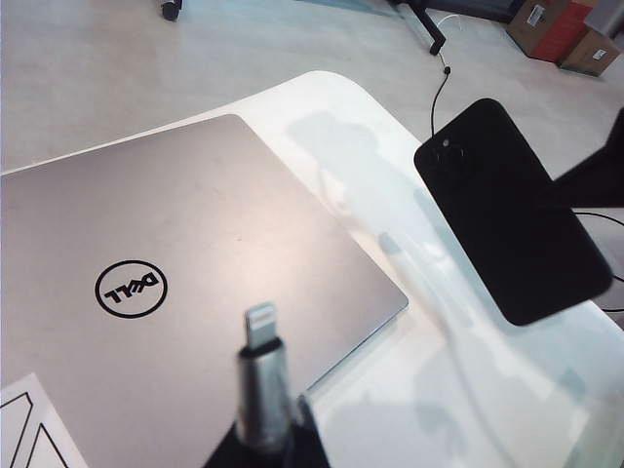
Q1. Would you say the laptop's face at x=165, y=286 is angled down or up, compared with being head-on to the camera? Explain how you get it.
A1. Normal (right, down, forward): (0.32, -0.58, -0.75)
Result: Up

